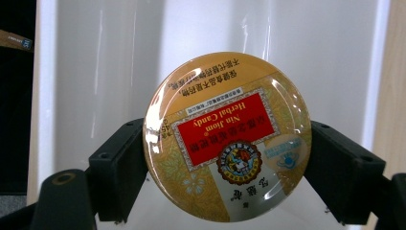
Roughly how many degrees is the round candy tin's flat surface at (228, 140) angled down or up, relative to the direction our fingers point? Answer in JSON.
{"direction": "up", "degrees": 18}
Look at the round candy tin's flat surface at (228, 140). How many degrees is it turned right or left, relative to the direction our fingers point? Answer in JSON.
{"direction": "right", "degrees": 3}
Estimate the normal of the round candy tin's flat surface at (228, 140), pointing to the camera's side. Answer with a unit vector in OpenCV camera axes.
x=0.05, y=0.00, z=-1.00
